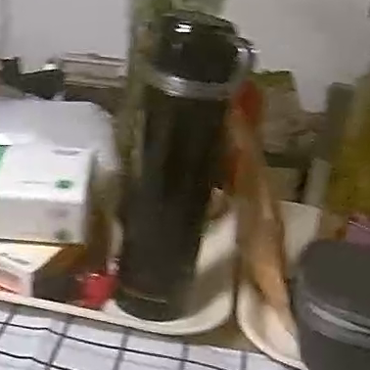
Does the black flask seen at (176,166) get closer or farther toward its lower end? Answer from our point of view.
farther

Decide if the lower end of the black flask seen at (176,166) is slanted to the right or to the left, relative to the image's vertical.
to the left

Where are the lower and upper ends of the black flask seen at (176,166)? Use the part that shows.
(150,320) and (198,13)

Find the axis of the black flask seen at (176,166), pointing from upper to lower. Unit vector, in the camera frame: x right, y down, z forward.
(-0.16, 0.91, 0.39)

